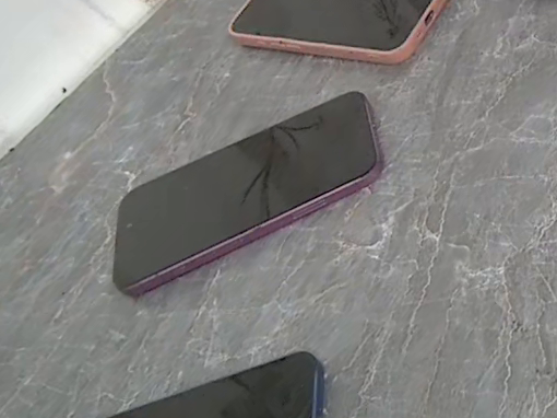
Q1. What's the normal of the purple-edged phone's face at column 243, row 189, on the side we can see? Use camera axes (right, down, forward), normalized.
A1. x=-0.48, y=-0.57, z=-0.66

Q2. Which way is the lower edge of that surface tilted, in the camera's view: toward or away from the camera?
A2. Toward

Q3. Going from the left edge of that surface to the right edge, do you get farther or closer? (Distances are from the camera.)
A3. Closer

